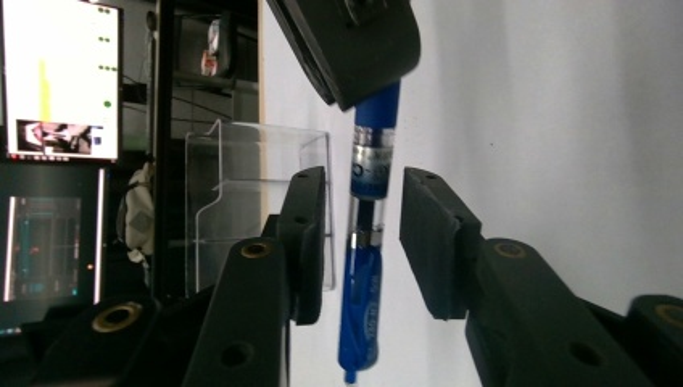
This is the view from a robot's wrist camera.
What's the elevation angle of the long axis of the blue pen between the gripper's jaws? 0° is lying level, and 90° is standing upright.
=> 7 degrees
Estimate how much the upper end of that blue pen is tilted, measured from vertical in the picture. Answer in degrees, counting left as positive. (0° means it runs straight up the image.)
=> -4
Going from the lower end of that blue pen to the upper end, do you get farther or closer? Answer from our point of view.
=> closer
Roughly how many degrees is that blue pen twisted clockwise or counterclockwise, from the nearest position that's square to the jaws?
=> 3 degrees clockwise
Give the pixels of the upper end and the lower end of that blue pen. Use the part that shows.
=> column 377, row 81 and column 353, row 385
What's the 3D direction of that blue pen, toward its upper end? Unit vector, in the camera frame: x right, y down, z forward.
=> [0.05, -0.95, -0.31]
